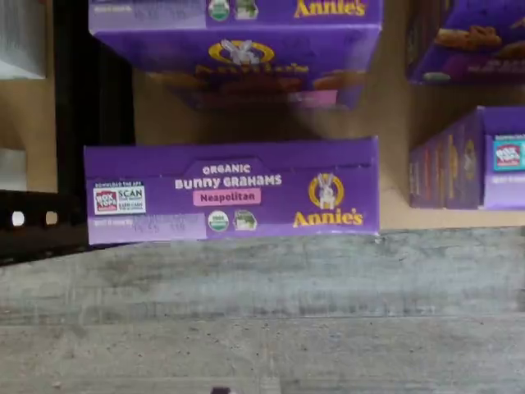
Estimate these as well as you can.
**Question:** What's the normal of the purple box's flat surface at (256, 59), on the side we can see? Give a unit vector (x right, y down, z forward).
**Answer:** (-0.02, 1.00, -0.05)

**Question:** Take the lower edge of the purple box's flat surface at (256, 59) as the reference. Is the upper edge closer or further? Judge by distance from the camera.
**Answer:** closer

